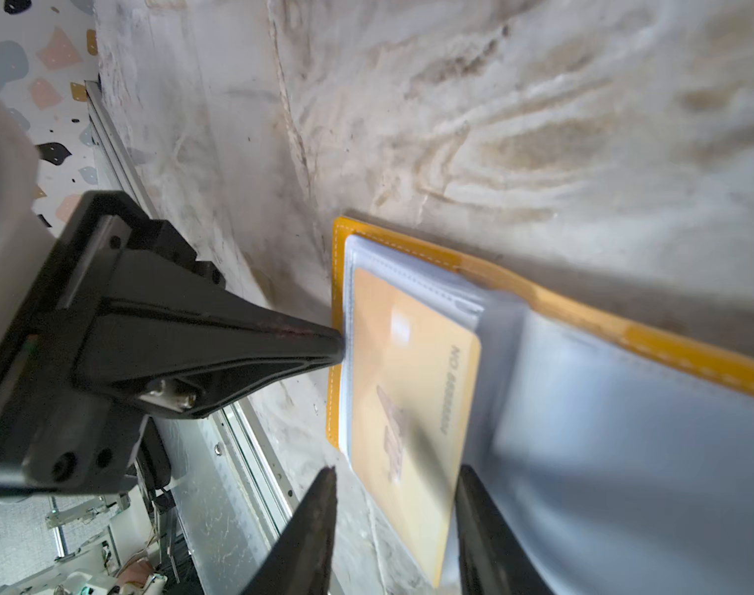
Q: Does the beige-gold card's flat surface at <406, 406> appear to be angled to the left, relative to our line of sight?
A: yes
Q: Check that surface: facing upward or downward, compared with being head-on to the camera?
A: downward
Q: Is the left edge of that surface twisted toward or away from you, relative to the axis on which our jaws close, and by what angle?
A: away from me by 51 deg
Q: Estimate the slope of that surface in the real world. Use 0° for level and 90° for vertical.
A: 8 deg
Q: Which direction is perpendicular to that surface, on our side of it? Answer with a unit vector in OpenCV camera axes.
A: [-0.80, 0.17, -0.57]
